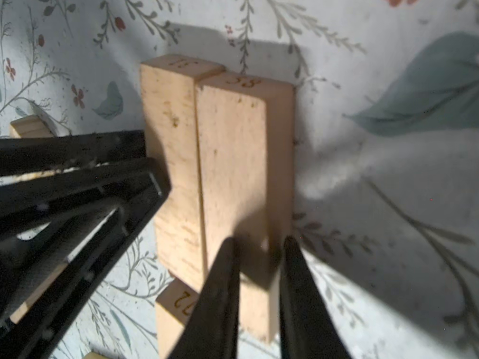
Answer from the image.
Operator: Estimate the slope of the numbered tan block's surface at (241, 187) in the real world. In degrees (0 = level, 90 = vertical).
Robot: 0 degrees
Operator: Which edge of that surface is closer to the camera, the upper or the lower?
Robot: the upper edge
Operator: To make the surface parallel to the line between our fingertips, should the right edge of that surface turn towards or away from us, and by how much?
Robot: turn it away from us by 34 degrees
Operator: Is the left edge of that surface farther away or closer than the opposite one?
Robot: farther away
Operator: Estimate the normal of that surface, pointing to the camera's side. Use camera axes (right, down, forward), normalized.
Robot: x=-0.60, y=0.46, z=-0.66
